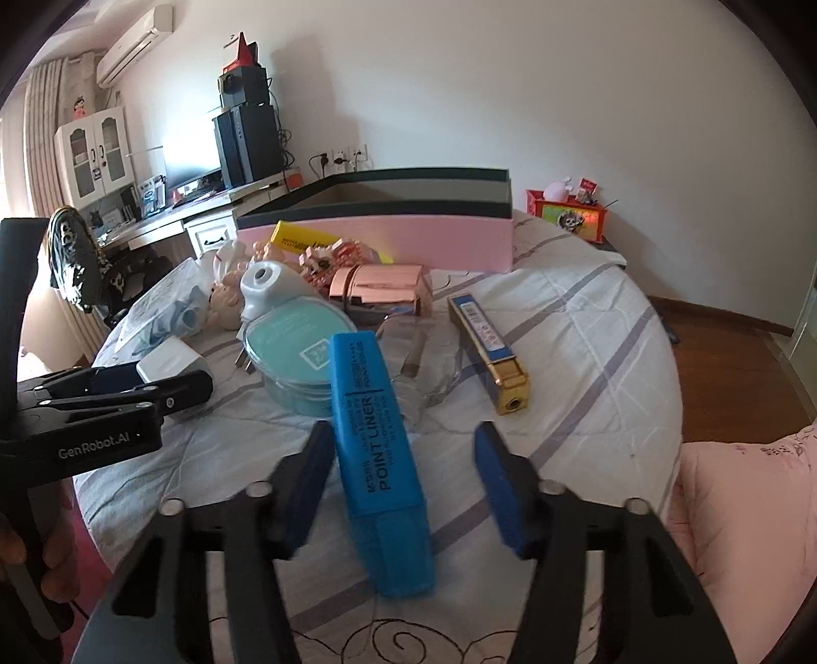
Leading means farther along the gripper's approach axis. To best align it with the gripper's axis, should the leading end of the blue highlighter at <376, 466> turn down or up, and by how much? Turn it 38° down
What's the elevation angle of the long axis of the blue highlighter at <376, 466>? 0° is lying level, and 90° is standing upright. 14°
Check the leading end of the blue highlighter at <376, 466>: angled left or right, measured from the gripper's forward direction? Left
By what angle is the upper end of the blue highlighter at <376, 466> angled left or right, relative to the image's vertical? 11° left
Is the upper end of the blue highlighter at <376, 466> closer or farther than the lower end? Farther
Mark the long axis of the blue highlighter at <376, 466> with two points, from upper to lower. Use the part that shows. <353, 331> and <405, 597>
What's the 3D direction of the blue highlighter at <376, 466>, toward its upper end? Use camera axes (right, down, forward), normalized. (-0.22, -0.74, 0.63)
